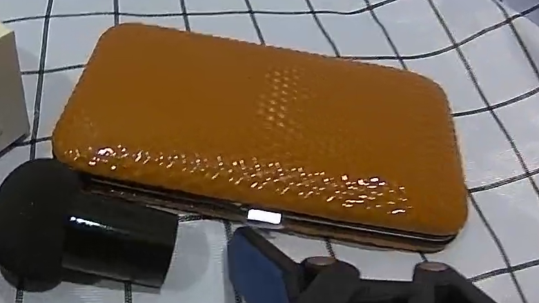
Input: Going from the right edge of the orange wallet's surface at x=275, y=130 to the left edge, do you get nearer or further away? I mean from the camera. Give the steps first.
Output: Normal (right, down, forward): (0.18, -0.60, -0.78)
Result: Nearer
